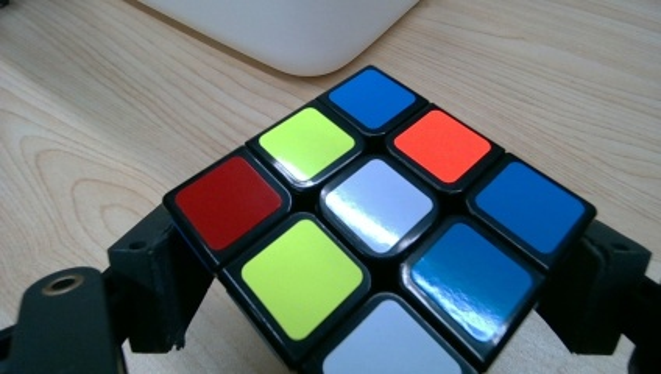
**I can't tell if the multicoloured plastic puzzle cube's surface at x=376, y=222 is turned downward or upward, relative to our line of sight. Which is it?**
up

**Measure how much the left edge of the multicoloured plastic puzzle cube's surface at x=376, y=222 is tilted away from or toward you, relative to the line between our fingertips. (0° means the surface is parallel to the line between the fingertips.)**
1° away

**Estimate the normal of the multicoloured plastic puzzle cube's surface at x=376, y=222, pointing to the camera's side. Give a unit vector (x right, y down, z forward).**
(-0.01, -0.52, -0.86)

